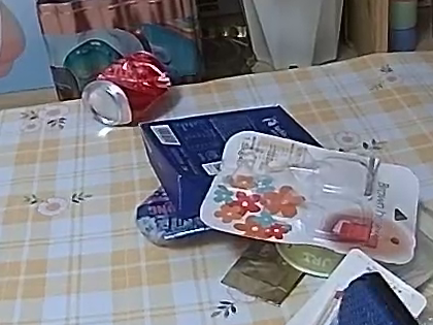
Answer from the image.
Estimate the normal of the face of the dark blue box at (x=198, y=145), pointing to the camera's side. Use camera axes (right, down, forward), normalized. (0.08, -0.85, -0.53)
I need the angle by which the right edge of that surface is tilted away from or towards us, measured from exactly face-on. 7 degrees away
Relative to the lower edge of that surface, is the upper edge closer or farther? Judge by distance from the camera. farther
